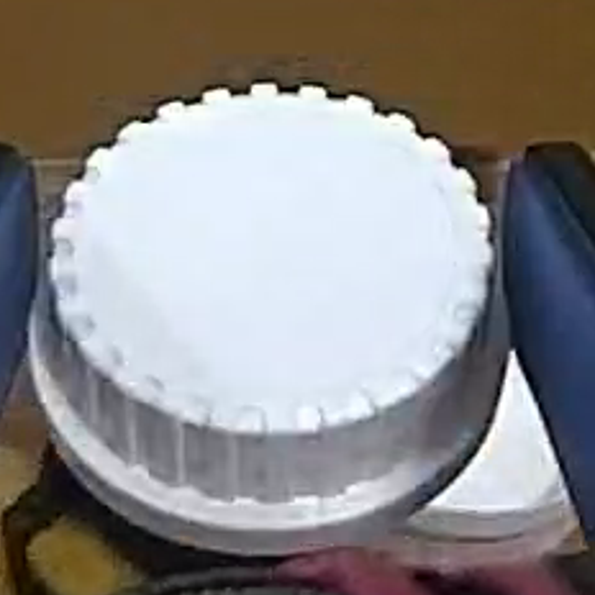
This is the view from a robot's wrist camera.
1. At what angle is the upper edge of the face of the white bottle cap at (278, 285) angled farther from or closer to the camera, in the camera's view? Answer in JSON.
{"direction": "farther", "degrees": 36}
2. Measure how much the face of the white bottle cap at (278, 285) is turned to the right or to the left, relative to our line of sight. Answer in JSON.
{"direction": "left", "degrees": 4}
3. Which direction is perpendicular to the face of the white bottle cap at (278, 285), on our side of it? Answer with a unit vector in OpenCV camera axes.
[-0.04, -0.59, -0.81]
